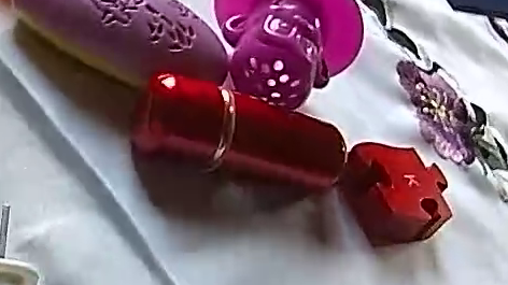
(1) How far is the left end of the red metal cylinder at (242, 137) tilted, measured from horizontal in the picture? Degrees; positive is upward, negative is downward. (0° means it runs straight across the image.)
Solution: 18
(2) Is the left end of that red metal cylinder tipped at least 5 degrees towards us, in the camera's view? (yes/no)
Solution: yes
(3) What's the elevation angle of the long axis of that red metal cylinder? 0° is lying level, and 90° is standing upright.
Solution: 2 degrees
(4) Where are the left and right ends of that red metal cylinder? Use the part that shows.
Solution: (136, 105) and (345, 172)
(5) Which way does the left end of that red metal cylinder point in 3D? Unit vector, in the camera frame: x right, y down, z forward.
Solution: [-0.84, -0.25, -0.49]
